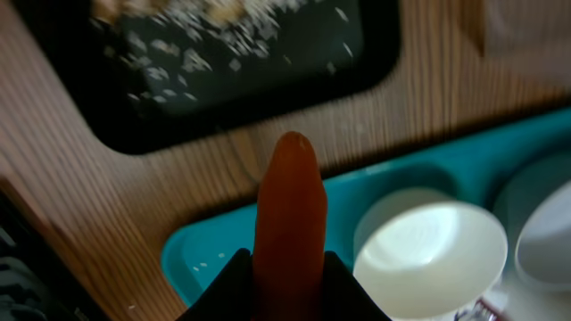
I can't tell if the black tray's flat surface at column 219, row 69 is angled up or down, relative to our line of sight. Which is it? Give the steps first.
Normal (right, down, forward): [0.05, 0.46, -0.89]
Result: Down.
